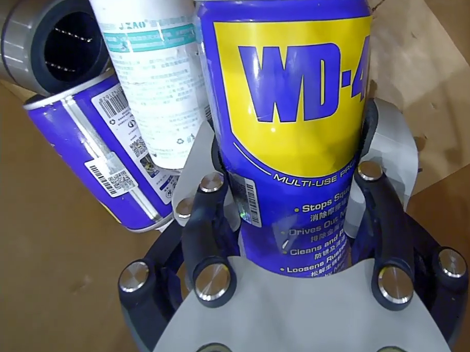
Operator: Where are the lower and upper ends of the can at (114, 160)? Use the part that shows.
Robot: (164, 225) and (60, 85)
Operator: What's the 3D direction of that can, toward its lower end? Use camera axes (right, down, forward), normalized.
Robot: x=0.37, y=0.73, z=0.57
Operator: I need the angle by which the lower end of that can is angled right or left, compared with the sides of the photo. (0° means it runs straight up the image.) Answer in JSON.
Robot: {"direction": "right", "degrees": 37}
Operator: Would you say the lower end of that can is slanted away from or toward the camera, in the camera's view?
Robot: Away.
